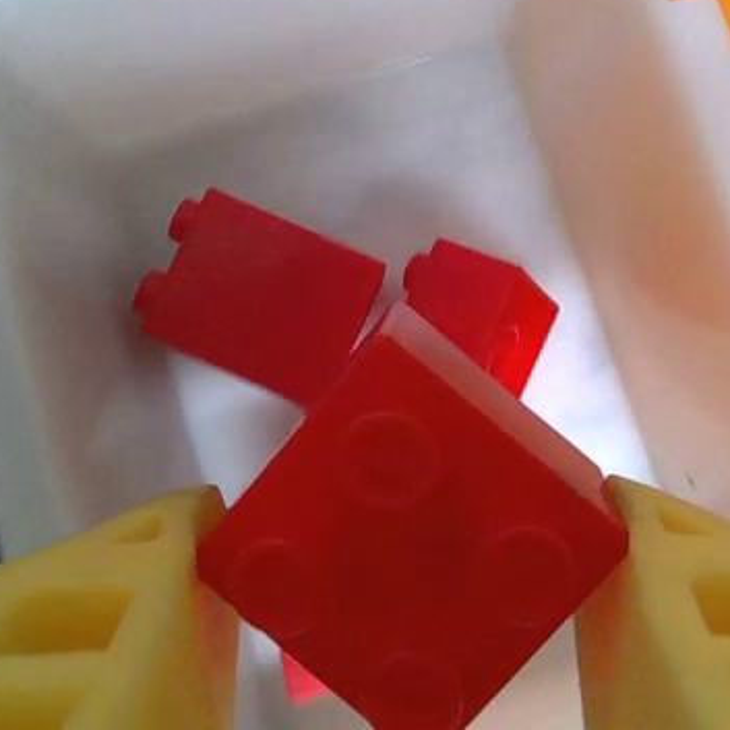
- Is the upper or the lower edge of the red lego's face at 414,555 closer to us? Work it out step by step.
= Normal (right, down, forward): (-0.05, 0.19, -0.98)
Result: upper
